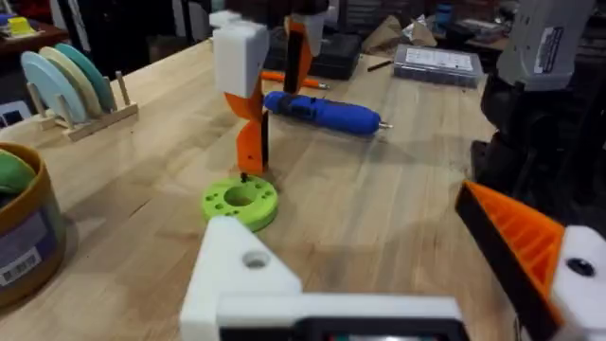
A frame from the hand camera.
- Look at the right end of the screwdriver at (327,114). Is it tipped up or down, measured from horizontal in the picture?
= down
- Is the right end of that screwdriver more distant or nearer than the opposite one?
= nearer
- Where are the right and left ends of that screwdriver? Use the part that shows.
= (391,128) and (264,99)
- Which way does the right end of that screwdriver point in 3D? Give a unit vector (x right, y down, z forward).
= (0.90, 0.27, -0.33)
